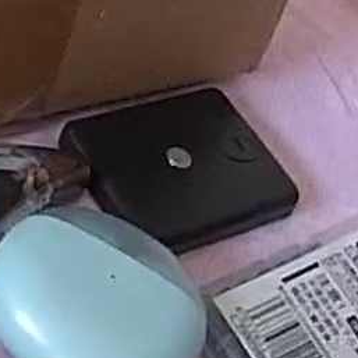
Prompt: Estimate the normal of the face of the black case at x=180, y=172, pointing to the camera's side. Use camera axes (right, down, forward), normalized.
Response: [0.38, -0.65, -0.66]

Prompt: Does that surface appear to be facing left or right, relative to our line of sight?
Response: right

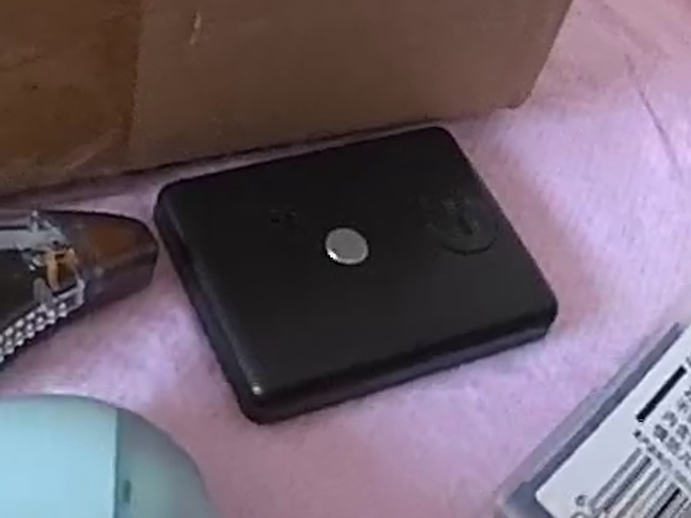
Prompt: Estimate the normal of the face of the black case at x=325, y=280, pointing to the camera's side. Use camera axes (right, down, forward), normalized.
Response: [0.27, -0.56, -0.79]

